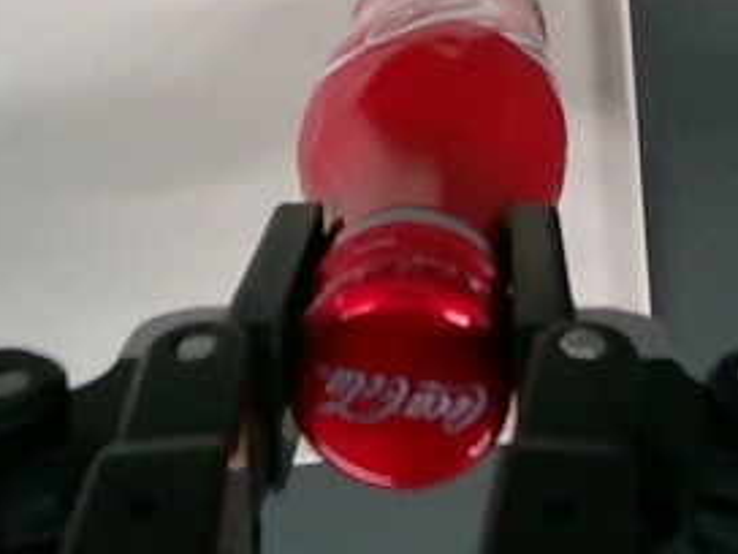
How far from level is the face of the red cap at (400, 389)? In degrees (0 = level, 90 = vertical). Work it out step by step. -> Normal (right, down, forward): [-0.01, 0.43, -0.90]
Up: [-0.05, 0.53, -0.85]
Result: 7°
